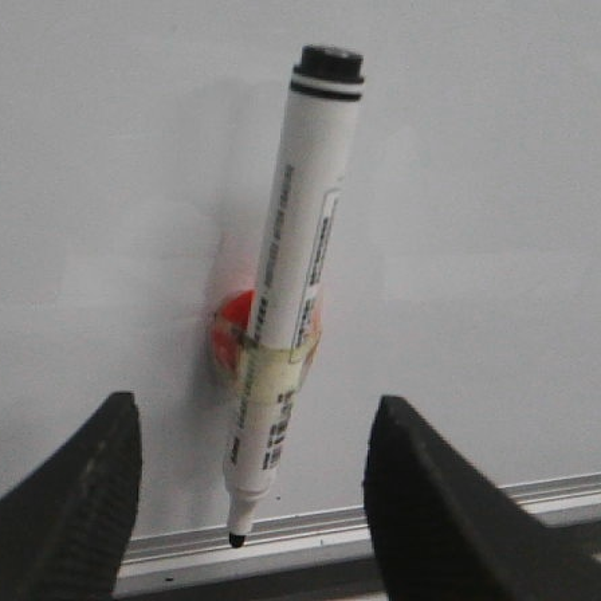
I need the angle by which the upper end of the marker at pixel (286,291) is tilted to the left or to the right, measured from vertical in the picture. Right by 11 degrees
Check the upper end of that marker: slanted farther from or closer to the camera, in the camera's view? Closer
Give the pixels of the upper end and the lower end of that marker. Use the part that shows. (333,47) and (237,547)
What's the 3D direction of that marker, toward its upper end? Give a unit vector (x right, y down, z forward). x=0.18, y=-0.88, z=-0.44
